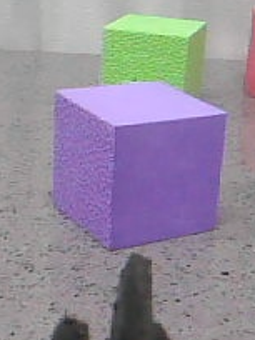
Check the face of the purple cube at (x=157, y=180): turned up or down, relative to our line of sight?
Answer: down
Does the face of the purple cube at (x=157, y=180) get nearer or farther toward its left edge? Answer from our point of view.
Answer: nearer
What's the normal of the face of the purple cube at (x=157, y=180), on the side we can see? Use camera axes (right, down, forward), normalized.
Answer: [0.49, 0.34, -0.81]
